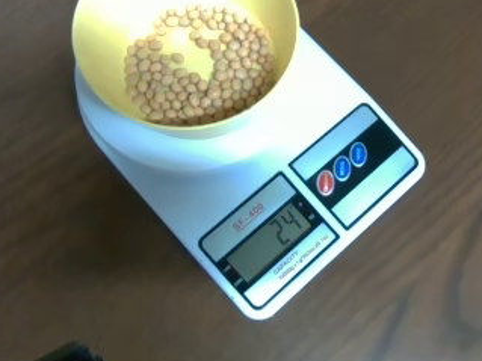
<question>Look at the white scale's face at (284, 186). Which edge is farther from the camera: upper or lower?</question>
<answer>upper</answer>
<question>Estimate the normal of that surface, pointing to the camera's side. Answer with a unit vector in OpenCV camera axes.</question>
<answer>[-0.01, -0.23, -0.97]</answer>
